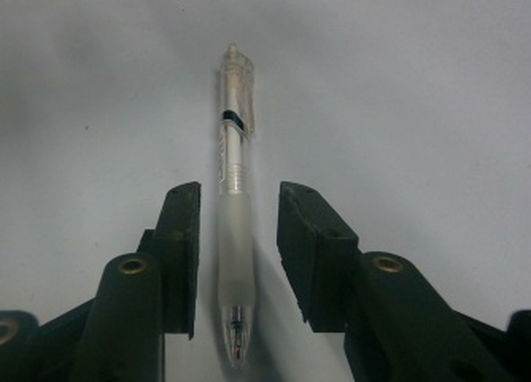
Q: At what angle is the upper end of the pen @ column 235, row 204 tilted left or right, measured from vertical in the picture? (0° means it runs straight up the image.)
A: 0 degrees
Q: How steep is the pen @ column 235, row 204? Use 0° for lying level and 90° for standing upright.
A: 1 degree
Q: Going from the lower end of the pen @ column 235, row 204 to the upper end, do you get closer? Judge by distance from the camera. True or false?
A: false
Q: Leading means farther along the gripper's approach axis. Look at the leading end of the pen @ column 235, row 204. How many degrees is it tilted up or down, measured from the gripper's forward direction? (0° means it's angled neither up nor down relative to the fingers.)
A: 39 degrees up
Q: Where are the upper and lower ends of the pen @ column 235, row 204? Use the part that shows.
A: column 236, row 45 and column 233, row 368
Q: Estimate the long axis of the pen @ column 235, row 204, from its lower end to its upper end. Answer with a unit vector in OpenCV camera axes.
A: x=-0.04, y=-0.83, z=0.56
